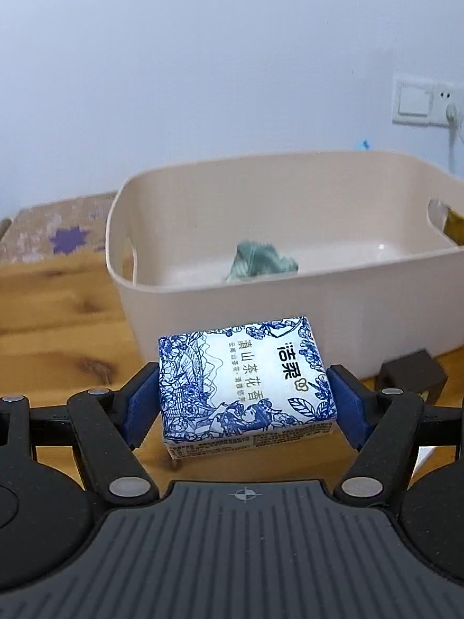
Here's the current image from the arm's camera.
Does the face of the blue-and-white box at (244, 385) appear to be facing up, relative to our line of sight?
Yes.

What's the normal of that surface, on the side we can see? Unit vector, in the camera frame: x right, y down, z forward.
[-0.03, -0.62, -0.78]

